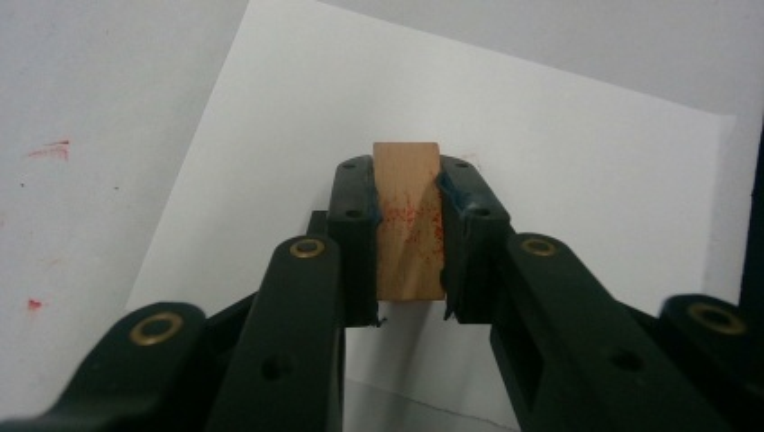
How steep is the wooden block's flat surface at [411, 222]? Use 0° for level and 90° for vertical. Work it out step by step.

Normal (right, down, forward): [-0.02, -0.17, -0.98]
Up: [0.02, -0.18, -0.98]
Result: 2°

